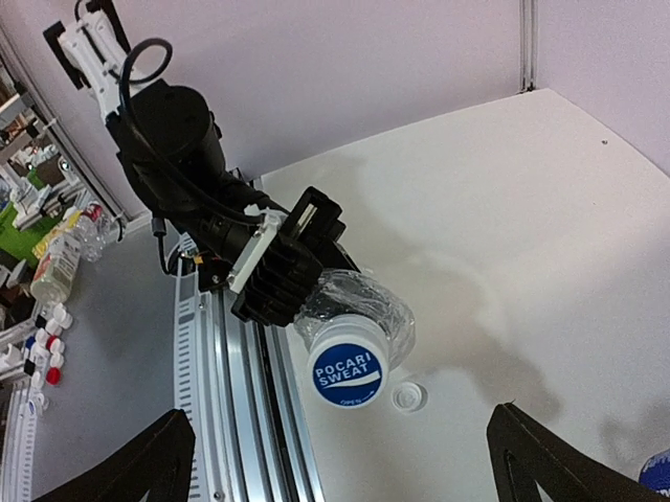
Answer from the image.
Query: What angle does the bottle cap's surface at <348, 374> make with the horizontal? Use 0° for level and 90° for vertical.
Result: 45°
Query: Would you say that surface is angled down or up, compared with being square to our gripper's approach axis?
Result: up
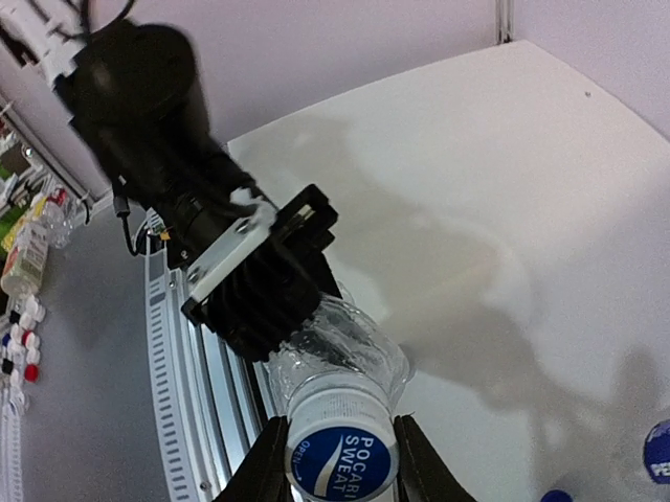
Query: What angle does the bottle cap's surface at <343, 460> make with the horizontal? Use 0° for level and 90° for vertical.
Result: 33°
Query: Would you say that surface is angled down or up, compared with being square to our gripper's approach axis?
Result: up
